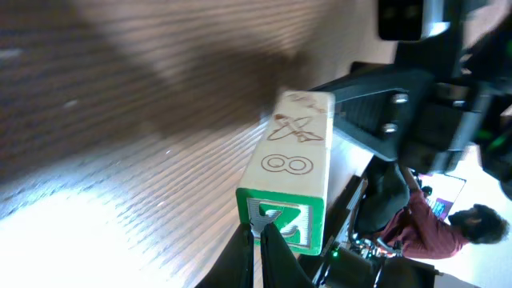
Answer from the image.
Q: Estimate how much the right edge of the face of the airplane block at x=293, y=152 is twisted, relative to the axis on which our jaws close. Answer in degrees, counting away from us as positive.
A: -1
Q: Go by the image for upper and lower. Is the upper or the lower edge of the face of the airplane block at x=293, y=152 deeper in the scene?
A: The upper edge
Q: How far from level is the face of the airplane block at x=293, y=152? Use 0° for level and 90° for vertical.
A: 88°
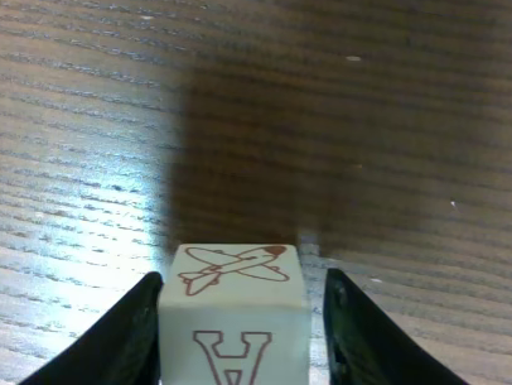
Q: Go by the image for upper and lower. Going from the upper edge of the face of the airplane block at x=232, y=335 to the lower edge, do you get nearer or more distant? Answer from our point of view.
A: More distant
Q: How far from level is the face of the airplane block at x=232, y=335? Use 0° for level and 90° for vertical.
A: 4°
